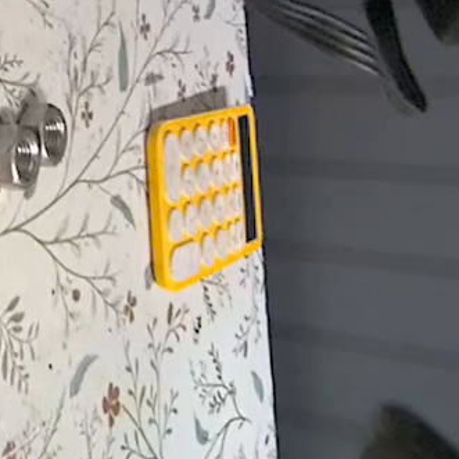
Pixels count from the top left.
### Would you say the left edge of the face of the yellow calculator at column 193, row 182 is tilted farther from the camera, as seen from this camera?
No.

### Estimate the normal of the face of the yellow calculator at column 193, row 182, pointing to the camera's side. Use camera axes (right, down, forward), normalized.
x=0.92, y=0.07, z=-0.38

